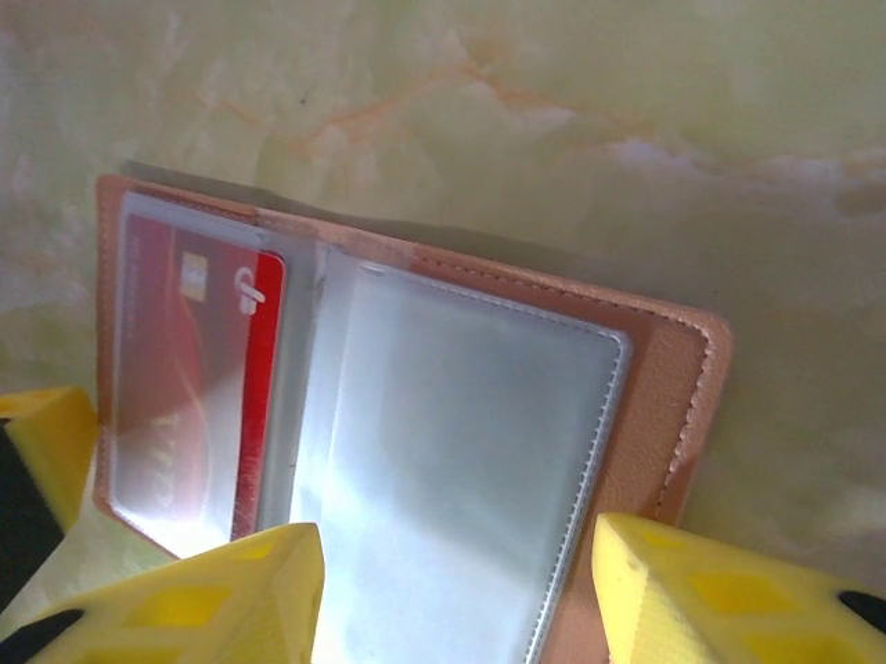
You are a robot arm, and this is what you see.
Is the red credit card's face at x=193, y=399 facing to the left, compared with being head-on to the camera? yes
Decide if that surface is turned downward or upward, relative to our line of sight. down
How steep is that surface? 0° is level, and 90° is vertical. 1°
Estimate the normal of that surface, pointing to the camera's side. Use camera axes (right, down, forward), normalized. (-0.44, 0.13, -0.89)
